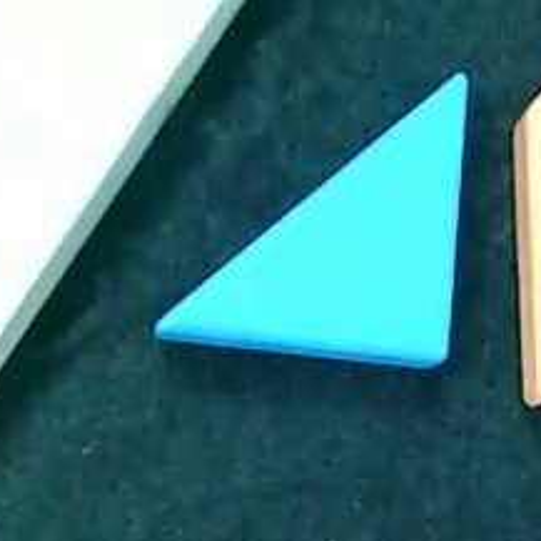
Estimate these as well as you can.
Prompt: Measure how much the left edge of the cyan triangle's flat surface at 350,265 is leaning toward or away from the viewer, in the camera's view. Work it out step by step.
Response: Normal (right, down, forward): [0.01, -0.19, -0.98]
Result: 4 degrees toward the viewer

